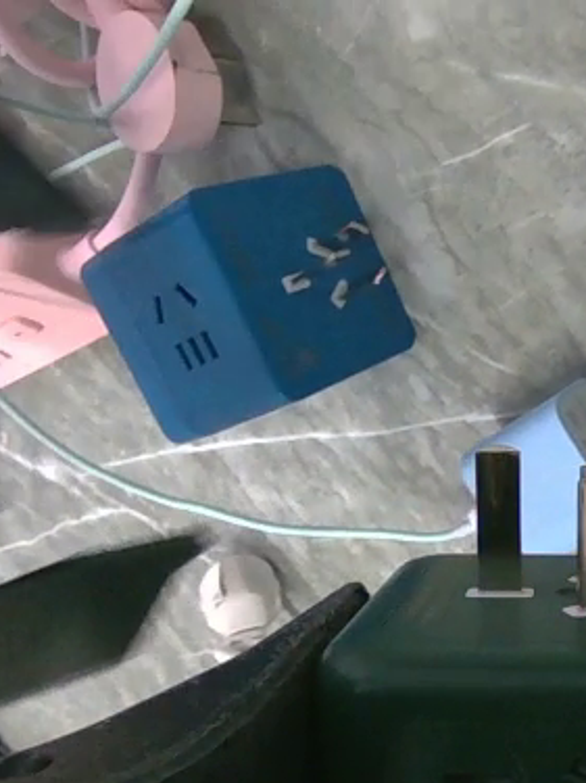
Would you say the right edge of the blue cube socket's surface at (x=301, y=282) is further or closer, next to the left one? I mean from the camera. Further.
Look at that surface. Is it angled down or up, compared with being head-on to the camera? Up.
